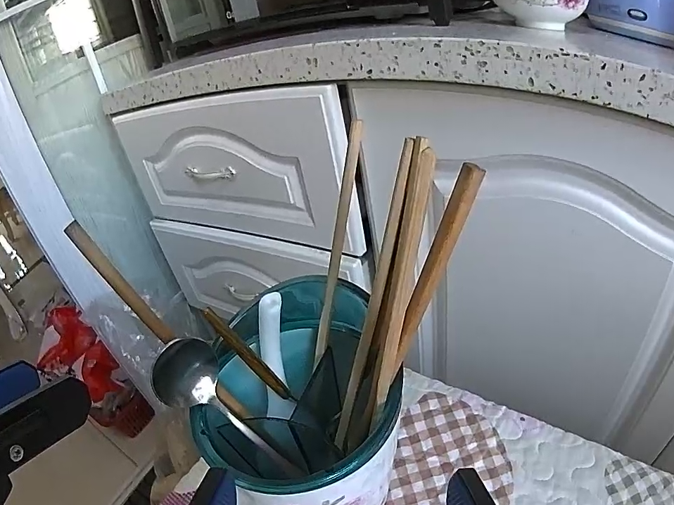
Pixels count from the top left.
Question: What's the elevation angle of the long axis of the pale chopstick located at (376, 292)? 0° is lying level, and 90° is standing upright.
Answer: 69°

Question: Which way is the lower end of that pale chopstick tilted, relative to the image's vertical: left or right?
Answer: left

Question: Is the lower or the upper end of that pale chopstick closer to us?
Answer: upper

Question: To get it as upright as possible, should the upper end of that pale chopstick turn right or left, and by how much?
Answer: turn it left by 19°

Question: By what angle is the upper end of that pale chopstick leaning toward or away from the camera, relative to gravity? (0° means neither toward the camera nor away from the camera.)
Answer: away by 9°

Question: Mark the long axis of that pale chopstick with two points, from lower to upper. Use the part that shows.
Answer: (338, 447) and (412, 138)

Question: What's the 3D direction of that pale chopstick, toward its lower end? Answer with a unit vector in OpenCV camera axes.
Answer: x=-0.16, y=0.90, z=0.40

